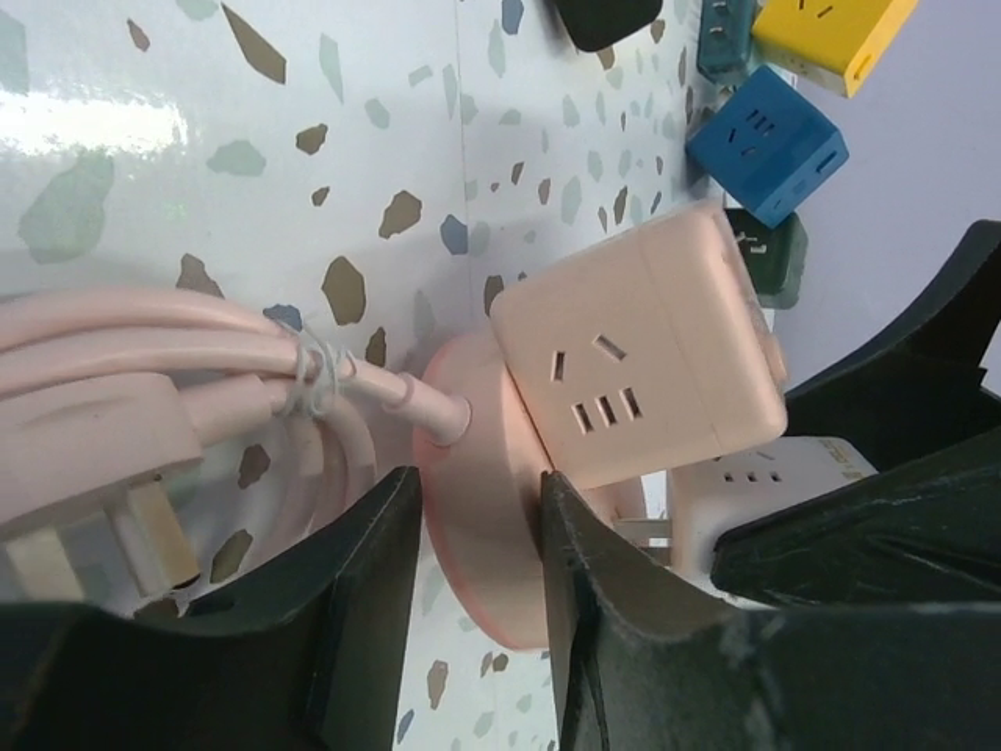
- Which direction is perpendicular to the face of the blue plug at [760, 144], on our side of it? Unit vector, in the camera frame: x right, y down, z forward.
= [-0.55, 0.11, -0.83]
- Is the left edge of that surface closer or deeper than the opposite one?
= Deeper
